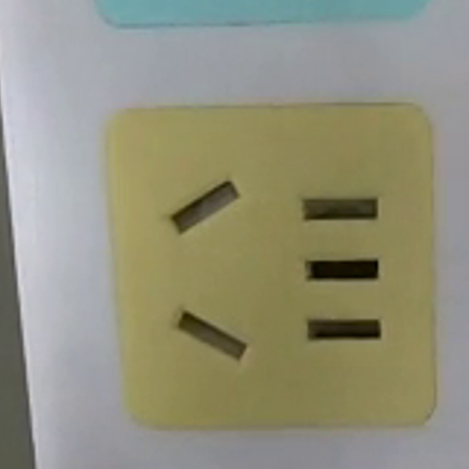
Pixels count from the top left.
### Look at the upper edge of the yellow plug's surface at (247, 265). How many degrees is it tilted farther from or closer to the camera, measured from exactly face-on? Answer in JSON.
{"direction": "closer", "degrees": 5}

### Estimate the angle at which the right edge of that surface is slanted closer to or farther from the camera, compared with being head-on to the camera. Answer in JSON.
{"direction": "closer", "degrees": 11}

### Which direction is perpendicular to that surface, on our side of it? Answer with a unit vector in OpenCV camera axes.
[-0.21, 0.06, -0.98]

